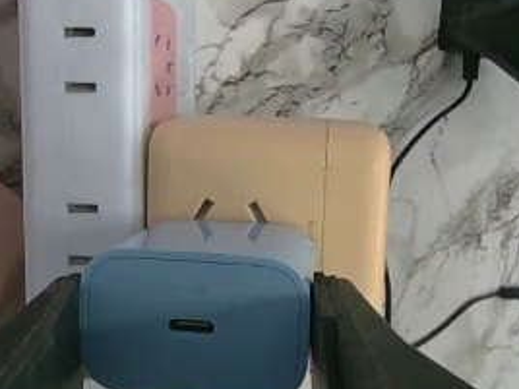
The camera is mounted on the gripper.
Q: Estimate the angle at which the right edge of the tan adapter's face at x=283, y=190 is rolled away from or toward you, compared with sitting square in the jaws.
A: toward by 5 degrees
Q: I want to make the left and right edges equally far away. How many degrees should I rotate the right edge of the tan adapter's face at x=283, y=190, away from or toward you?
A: turn it away from me by 2 degrees
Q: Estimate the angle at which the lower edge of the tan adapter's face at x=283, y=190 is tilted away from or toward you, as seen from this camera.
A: away by 1 degree
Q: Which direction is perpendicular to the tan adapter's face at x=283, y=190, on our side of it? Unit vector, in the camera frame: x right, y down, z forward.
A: [-0.06, 0.02, -1.00]
